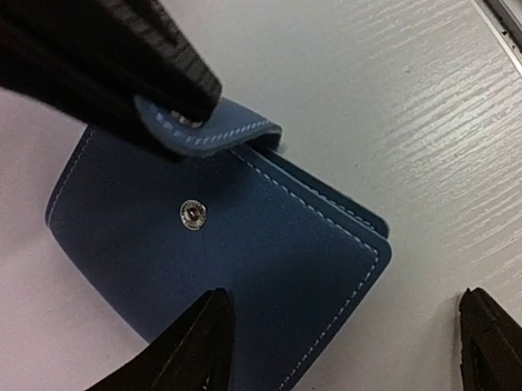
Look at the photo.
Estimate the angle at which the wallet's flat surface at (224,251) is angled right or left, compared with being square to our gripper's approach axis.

10 degrees left

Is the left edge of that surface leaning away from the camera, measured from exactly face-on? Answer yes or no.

yes

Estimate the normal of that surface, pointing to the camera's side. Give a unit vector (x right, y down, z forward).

(-0.36, 0.03, -0.93)

